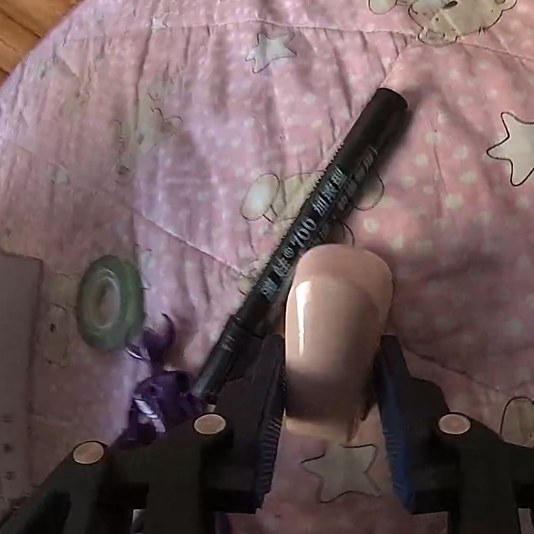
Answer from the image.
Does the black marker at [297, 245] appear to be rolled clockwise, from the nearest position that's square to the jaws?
Yes
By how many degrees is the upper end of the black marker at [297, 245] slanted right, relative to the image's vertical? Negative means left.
33
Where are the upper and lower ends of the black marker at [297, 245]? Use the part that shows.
[399, 94] and [199, 397]
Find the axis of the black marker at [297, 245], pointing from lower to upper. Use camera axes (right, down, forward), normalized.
[0.54, -0.83, -0.12]
